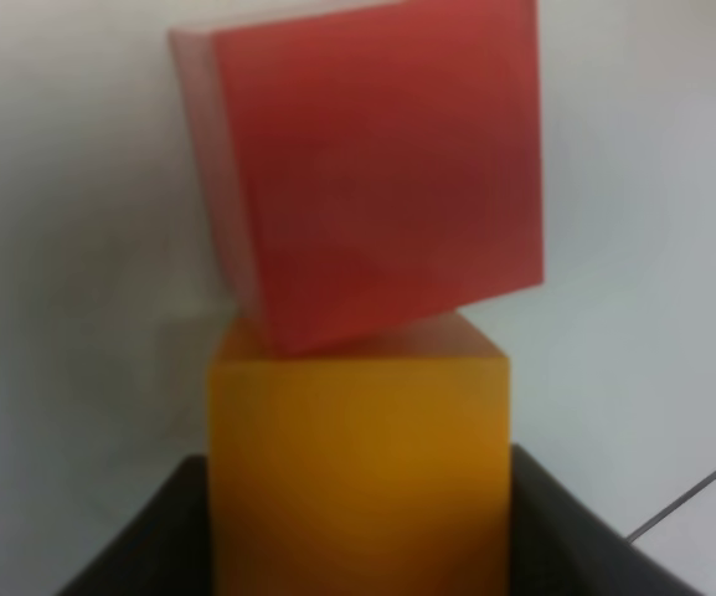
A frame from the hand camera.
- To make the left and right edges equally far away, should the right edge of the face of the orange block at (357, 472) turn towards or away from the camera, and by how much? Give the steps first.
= Normal (right, down, forward): x=0.08, y=0.19, z=-0.98
Result: Turn it 5° towards the camera.
